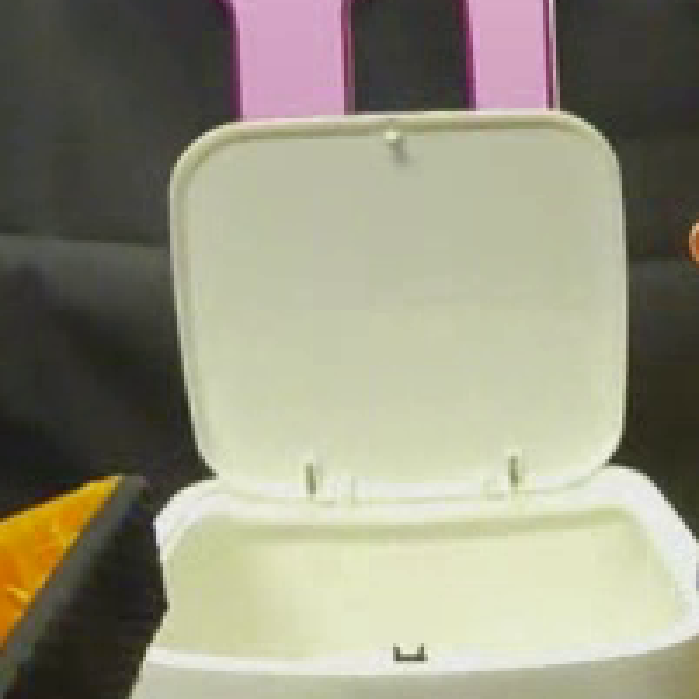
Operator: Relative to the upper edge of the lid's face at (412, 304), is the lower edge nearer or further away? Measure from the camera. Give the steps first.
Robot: Normal (right, down, forward): x=-0.03, y=0.37, z=-0.93
Result: further away
